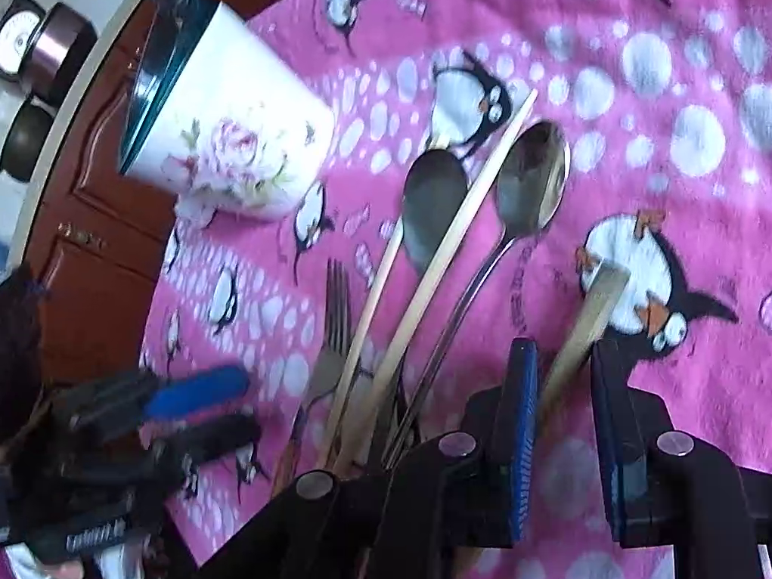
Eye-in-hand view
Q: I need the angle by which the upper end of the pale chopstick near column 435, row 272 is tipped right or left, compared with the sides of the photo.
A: right by 27°
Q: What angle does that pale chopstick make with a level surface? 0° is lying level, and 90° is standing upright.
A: 3°
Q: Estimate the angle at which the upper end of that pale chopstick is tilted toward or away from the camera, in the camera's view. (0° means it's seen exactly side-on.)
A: toward the camera by 8°
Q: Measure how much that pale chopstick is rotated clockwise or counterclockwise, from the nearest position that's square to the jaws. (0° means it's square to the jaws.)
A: clockwise by 29°
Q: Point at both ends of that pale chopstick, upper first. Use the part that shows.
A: column 536, row 90 and column 347, row 458
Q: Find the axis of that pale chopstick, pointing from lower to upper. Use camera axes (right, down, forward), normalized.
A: [0.44, -0.87, -0.20]
